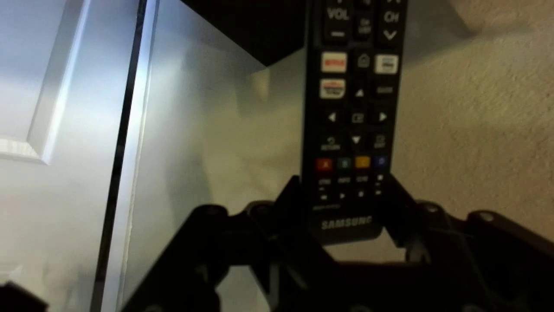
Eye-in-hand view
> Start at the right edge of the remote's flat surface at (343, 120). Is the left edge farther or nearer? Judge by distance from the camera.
Nearer
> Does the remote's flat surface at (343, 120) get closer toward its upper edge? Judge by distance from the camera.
Yes
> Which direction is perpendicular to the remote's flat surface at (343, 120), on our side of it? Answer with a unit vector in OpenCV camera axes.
[0.16, 0.28, -0.95]
